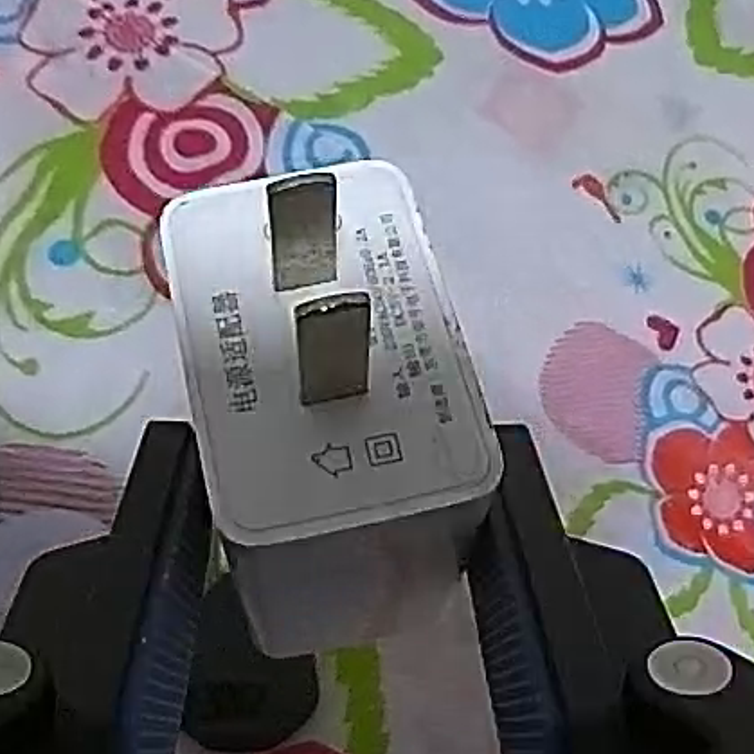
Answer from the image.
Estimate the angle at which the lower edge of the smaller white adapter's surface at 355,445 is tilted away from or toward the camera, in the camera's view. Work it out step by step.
Normal (right, down, forward): (0.00, -0.41, -0.91)
Result: 20° toward the camera
